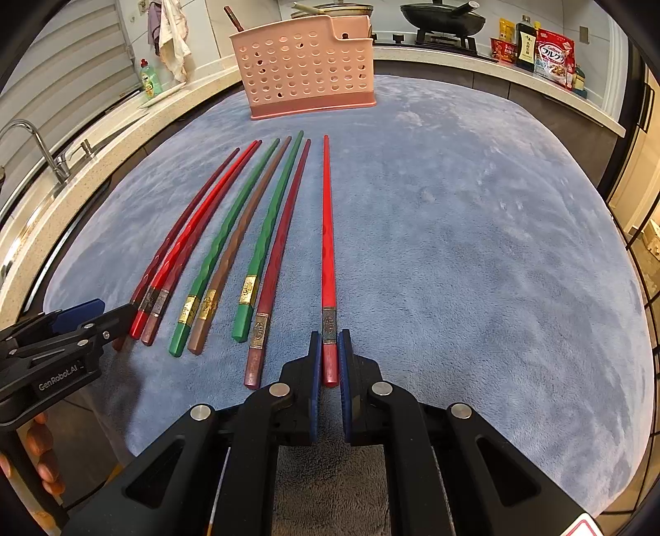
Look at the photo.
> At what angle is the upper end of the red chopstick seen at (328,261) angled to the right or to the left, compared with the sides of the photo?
1 degree to the left
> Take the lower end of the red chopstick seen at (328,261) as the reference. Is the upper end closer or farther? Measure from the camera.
Farther
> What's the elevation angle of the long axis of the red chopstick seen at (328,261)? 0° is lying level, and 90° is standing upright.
0 degrees
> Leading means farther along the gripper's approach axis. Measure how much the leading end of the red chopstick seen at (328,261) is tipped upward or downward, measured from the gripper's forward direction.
41 degrees upward
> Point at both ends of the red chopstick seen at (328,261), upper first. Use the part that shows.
(326,135) and (331,387)
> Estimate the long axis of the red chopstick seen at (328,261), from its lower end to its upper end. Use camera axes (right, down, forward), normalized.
[-0.02, -0.81, 0.59]
